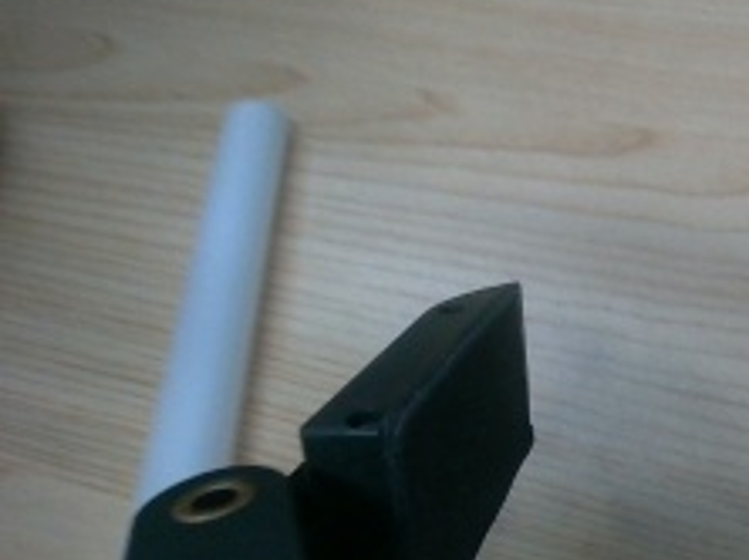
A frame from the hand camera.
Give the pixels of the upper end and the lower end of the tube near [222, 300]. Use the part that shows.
[262, 100] and [180, 511]
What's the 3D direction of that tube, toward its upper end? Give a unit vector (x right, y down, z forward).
[0.07, -0.85, 0.52]
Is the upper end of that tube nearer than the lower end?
Nope.
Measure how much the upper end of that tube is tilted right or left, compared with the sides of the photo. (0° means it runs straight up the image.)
Right by 11°.
